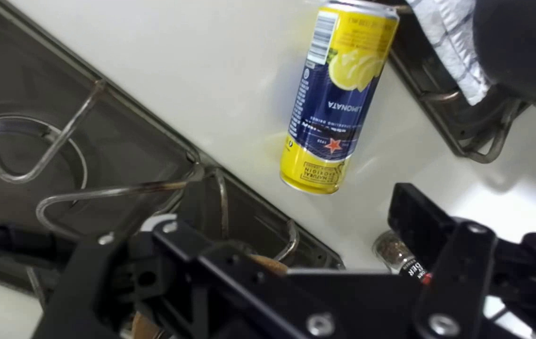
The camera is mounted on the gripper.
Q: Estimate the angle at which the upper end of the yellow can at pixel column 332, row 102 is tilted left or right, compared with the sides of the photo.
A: 17 deg right.
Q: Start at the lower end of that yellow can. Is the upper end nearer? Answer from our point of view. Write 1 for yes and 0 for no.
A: 1
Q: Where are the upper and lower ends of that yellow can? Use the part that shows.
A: column 363, row 0 and column 304, row 191
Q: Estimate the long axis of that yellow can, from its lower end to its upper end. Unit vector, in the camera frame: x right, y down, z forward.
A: [0.22, -0.89, -0.41]
